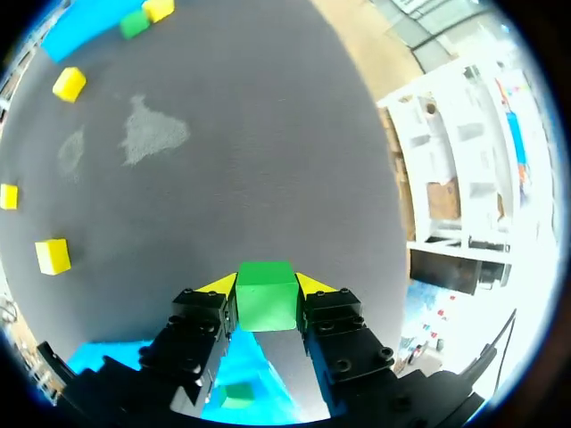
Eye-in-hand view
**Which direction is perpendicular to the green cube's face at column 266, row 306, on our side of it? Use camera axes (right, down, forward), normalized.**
[0.13, 0.07, -0.99]

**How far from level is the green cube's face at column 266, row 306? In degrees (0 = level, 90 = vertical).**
10 degrees

